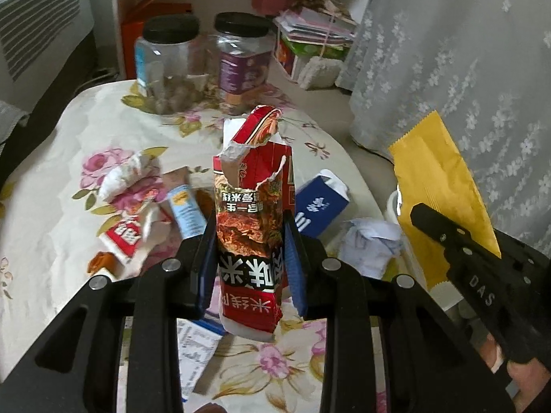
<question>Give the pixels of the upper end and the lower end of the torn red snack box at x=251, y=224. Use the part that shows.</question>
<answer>x=255, y=105 and x=247, y=340</answer>
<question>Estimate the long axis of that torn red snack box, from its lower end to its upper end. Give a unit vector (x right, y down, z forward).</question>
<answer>[0.03, -1.00, -0.05]</answer>
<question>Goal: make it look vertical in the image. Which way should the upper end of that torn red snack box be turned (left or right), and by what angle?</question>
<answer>Turn it left by 2°.</answer>
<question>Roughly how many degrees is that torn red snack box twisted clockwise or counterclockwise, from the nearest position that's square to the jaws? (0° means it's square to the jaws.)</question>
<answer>Clockwise by 2°.</answer>
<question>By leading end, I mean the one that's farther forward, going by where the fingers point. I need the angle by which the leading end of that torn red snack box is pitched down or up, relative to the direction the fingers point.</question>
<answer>Up by 67°.</answer>
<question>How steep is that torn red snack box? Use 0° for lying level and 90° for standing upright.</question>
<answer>34°.</answer>
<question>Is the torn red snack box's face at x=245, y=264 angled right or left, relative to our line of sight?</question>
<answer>Left.</answer>
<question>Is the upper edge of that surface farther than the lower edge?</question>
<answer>No.</answer>
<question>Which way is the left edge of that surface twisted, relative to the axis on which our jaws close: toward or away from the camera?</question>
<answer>Away from the camera.</answer>
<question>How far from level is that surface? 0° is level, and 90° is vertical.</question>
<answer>44°.</answer>
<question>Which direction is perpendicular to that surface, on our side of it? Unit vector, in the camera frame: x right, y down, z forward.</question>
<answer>[-0.09, 0.16, -0.98]</answer>
